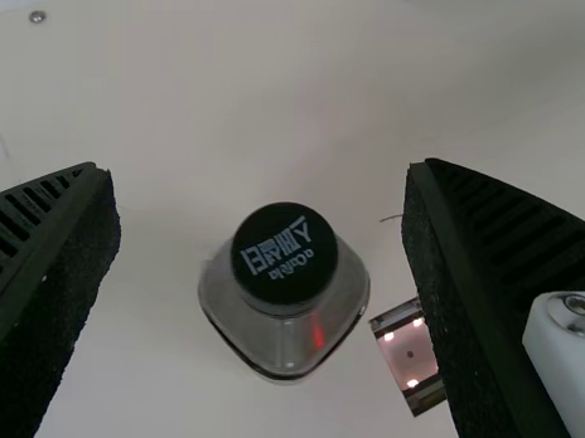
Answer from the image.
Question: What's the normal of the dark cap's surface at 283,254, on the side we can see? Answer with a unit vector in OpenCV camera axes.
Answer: x=0.02, y=-0.33, z=-0.94

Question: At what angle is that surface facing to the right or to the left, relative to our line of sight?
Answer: 0 deg

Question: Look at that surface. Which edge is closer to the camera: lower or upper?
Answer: lower

